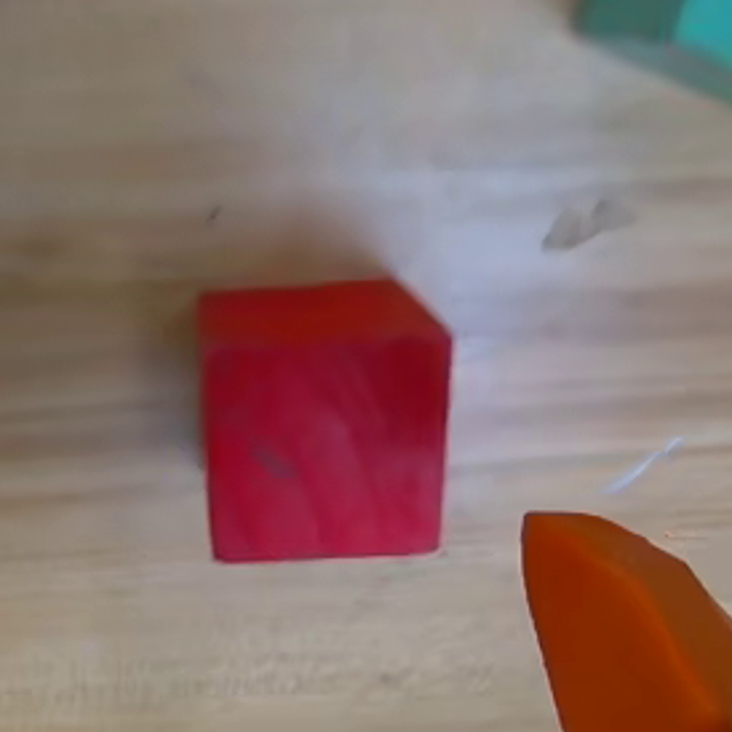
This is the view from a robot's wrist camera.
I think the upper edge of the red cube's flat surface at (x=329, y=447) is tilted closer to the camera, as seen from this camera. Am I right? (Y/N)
Y
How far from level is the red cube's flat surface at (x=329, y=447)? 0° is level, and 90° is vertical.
2°
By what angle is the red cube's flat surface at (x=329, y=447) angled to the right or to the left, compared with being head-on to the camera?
To the right by 7°
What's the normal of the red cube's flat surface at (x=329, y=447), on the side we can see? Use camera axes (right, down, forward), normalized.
(0.15, 0.26, -0.95)
